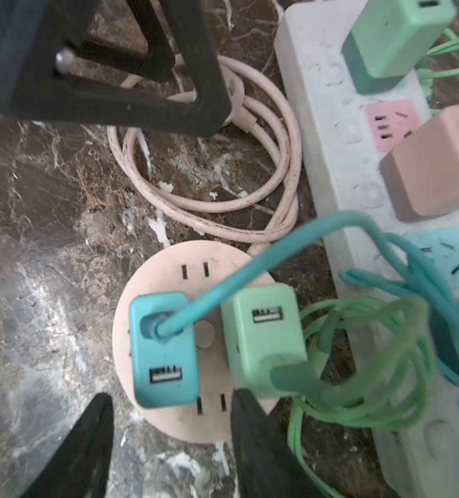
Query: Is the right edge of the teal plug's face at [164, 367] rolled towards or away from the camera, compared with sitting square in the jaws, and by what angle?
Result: away by 3°
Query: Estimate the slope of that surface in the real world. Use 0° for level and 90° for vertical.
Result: 5°
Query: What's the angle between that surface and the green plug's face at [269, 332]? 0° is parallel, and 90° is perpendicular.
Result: 3°
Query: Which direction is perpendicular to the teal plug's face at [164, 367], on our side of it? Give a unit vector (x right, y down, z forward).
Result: [0.25, -0.16, -0.95]
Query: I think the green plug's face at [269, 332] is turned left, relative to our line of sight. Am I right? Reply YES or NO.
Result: NO
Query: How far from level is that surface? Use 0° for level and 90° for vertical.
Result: 2°
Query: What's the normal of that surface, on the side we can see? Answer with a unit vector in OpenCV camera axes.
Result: [0.22, -0.21, -0.95]
